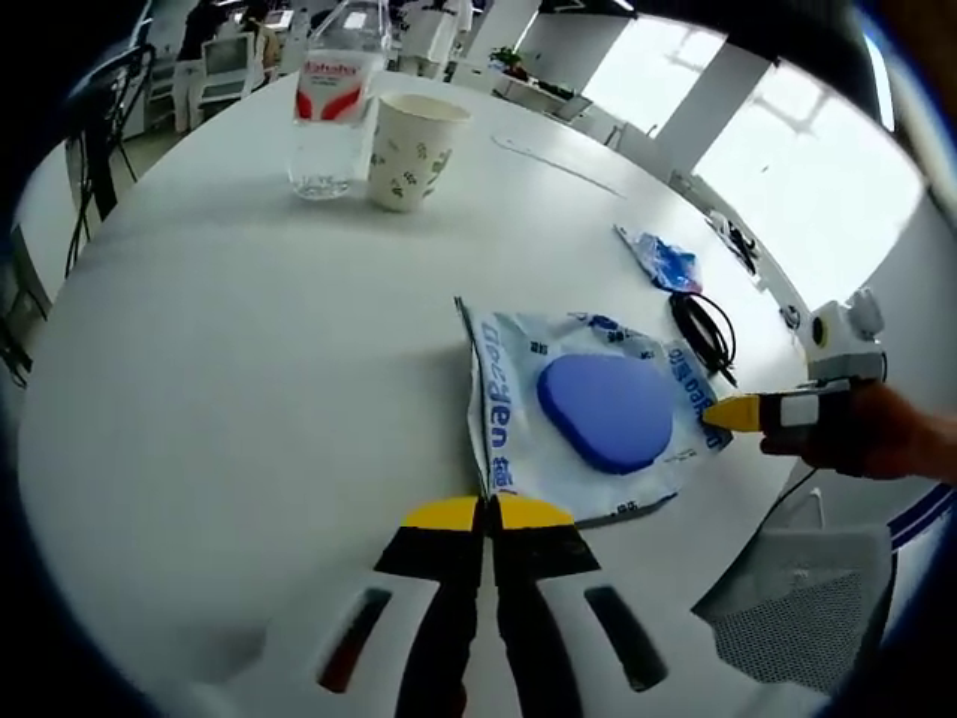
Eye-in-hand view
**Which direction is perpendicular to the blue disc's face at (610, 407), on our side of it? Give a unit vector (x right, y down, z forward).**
[0.32, -0.49, -0.81]

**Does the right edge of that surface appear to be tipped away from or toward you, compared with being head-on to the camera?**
away

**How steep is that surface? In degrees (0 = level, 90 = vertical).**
3°

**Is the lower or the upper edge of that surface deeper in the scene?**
upper

